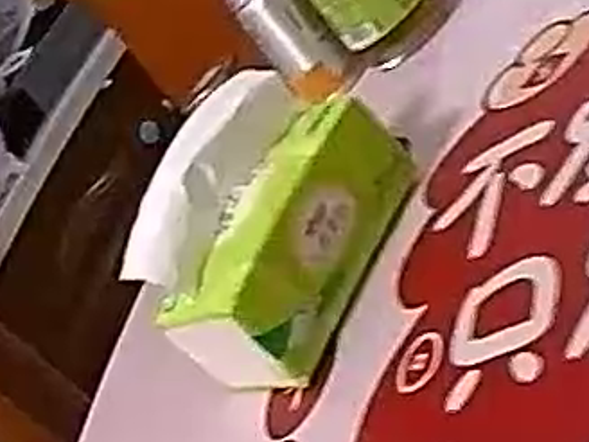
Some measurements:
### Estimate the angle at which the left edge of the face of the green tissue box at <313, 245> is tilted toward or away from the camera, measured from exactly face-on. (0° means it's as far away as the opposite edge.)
32 degrees toward

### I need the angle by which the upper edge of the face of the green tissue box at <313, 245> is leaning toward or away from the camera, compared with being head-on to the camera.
6 degrees away

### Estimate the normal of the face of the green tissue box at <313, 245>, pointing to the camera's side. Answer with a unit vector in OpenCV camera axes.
[0.51, -0.11, -0.85]

